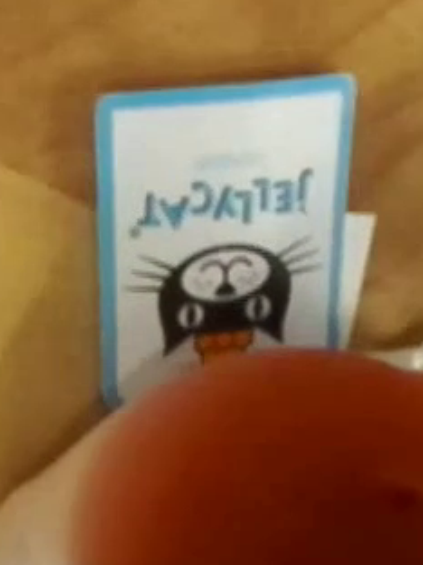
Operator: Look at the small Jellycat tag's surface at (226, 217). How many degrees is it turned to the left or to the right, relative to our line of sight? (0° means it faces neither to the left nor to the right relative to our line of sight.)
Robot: Right by 13 degrees.
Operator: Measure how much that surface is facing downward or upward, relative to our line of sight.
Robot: Down by 16 degrees.
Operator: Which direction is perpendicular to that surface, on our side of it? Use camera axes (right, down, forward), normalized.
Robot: (0.21, 0.31, -0.93)
